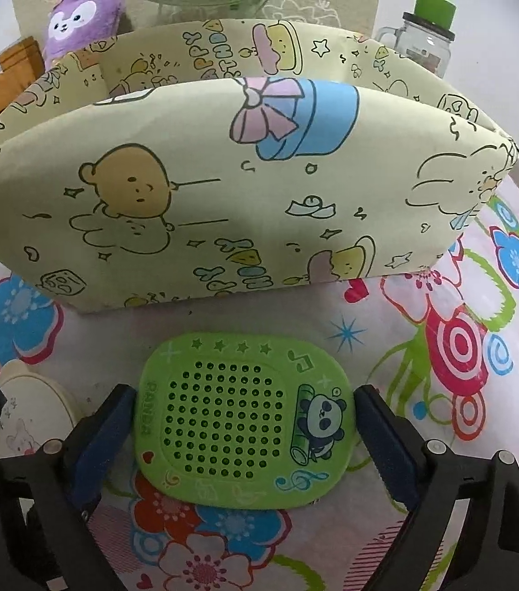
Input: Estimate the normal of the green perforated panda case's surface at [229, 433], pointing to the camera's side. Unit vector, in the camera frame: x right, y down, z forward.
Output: [0.04, -0.45, -0.89]
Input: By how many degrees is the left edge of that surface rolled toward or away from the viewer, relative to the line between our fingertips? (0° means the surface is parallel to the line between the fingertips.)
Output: 0 deg
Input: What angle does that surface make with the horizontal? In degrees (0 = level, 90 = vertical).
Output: 1 deg
